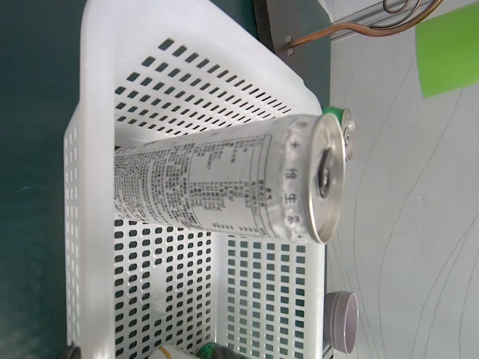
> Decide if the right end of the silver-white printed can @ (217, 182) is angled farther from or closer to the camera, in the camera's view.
closer
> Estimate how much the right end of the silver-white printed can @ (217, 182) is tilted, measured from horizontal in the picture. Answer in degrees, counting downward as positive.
-1
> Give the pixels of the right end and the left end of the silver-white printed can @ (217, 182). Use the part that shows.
(344, 180) and (114, 185)
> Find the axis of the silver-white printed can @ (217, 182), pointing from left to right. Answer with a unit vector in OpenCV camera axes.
[0.90, -0.01, -0.43]
